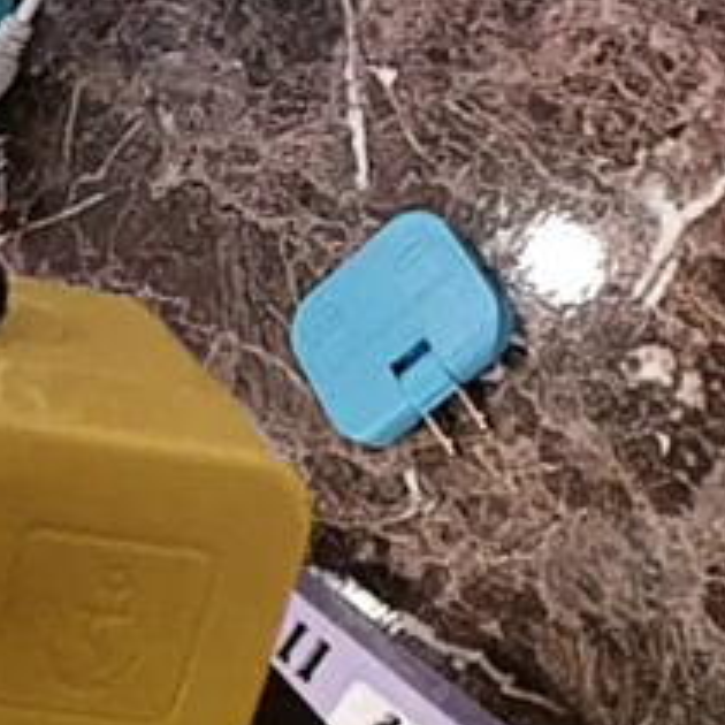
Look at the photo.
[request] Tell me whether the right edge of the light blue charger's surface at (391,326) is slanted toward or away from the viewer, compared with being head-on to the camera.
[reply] toward
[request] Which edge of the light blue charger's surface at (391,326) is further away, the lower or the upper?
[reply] upper
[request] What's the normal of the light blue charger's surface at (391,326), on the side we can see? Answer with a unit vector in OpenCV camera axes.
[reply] (-0.44, -0.20, -0.88)
